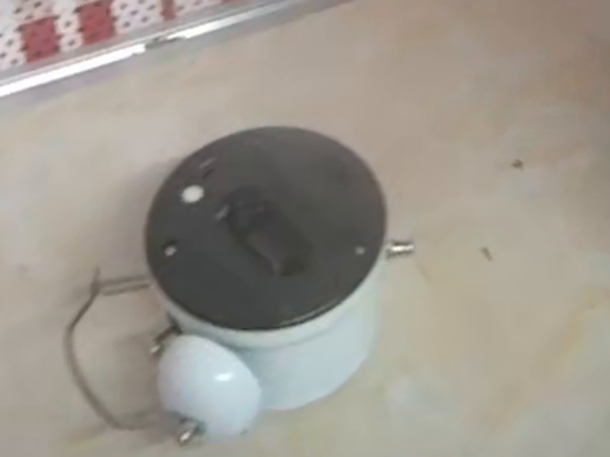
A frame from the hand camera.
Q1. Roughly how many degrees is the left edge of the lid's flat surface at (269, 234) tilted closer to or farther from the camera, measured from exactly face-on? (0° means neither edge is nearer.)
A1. farther from the camera by 6°

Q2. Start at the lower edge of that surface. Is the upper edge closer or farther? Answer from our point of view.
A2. farther

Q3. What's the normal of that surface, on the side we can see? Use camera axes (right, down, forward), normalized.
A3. x=-0.05, y=-0.66, z=-0.75

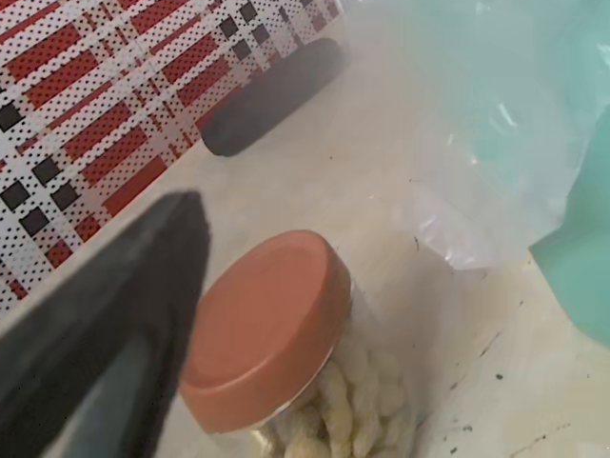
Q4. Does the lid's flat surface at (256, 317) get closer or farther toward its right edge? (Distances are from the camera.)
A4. closer

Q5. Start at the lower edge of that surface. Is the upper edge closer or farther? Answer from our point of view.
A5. farther

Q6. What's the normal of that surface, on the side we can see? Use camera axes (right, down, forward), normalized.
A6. x=-0.49, y=-0.66, z=-0.57

